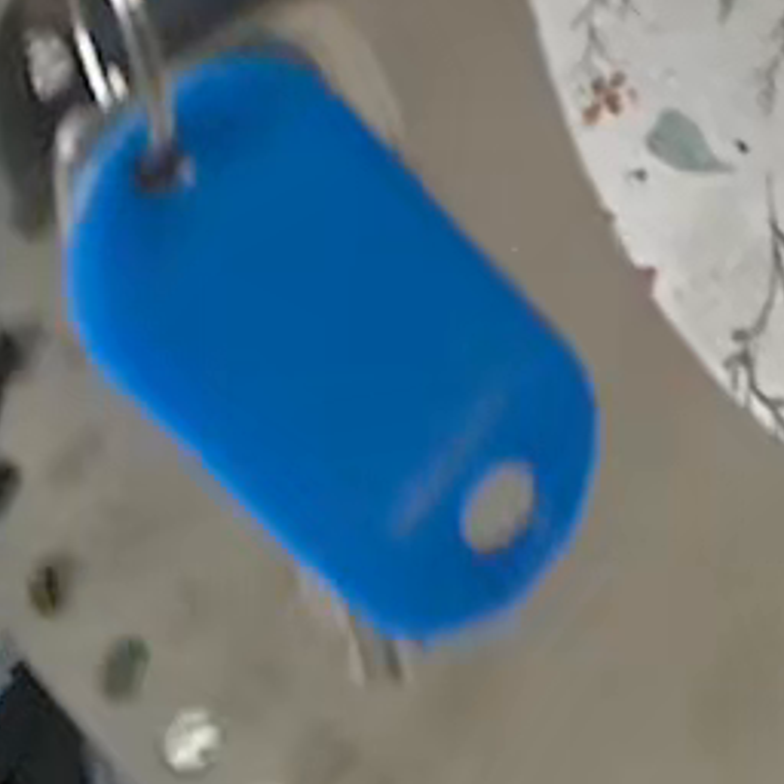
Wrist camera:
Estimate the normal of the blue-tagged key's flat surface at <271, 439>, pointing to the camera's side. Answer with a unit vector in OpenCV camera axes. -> x=0.22, y=0.23, z=-0.95
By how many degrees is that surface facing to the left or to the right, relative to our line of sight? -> 10° right.
